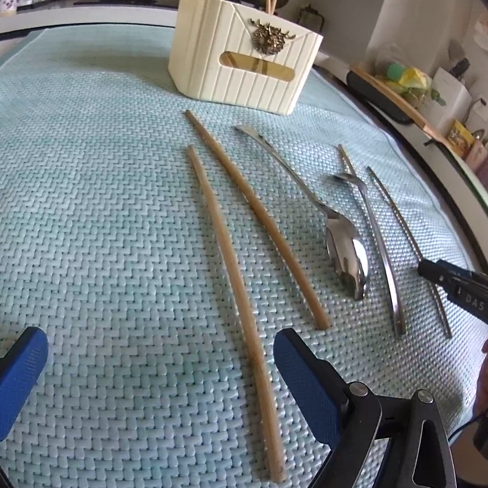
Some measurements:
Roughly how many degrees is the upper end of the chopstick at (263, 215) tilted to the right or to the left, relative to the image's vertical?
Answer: To the left by 33 deg.
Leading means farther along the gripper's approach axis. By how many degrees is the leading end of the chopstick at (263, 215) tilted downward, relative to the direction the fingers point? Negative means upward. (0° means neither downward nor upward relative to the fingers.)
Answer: -42
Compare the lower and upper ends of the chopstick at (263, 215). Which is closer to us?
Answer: The lower end.
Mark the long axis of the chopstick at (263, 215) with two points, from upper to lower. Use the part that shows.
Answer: (185, 110) and (327, 328)
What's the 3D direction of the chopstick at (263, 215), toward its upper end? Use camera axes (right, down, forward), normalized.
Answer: [-0.45, -0.79, 0.42]
